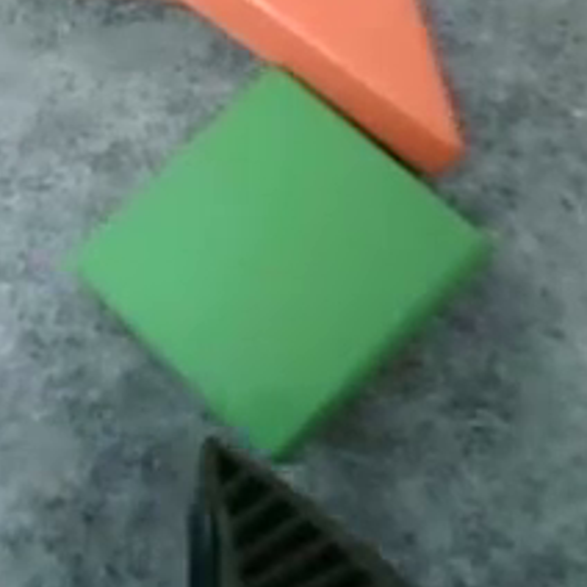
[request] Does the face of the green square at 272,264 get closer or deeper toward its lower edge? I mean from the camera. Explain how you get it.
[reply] Normal (right, down, forward): (0.02, -0.20, -0.98)
Result: Closer
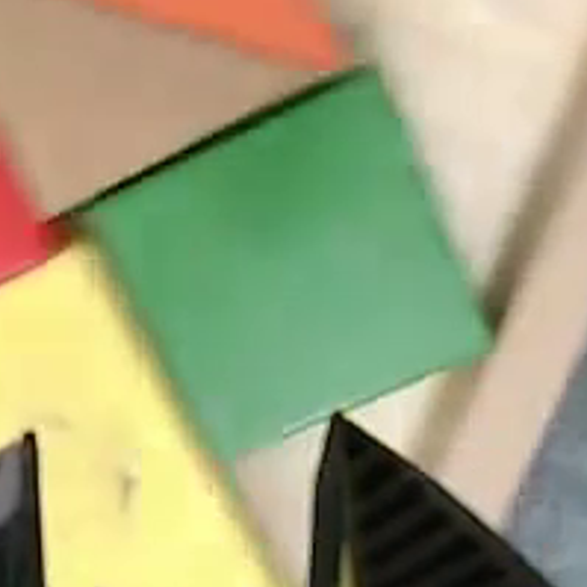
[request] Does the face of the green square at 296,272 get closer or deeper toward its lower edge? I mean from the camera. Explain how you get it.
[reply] Normal (right, down, forward): (0.07, 0.43, -0.90)
Result: Deeper
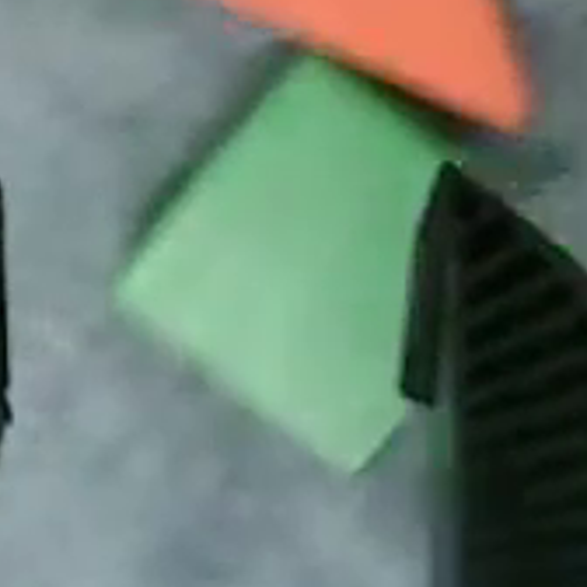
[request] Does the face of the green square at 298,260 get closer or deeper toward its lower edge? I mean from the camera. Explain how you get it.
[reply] Normal (right, down, forward): (0.10, 0.44, -0.89)
Result: Deeper
